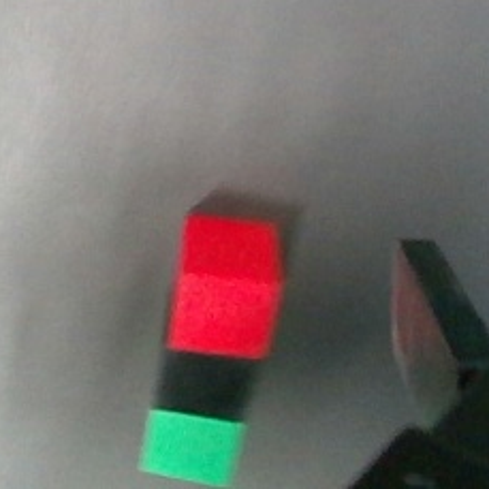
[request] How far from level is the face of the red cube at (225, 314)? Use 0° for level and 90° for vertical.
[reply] 3°
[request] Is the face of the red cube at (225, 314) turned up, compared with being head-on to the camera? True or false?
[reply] false
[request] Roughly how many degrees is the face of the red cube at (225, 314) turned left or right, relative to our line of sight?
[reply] left by 3°
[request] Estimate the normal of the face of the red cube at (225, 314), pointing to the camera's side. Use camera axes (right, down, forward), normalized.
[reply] [-0.02, 0.64, -0.77]
